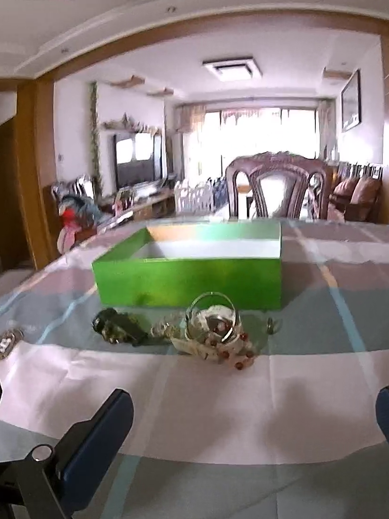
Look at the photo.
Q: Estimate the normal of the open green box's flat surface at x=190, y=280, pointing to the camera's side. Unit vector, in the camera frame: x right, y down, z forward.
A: (-0.26, 0.36, -0.90)
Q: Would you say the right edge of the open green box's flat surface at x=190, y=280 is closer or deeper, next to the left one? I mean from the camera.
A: closer
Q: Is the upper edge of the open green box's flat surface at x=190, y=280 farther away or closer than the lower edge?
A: closer
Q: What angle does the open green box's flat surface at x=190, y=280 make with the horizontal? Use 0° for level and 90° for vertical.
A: 90 degrees
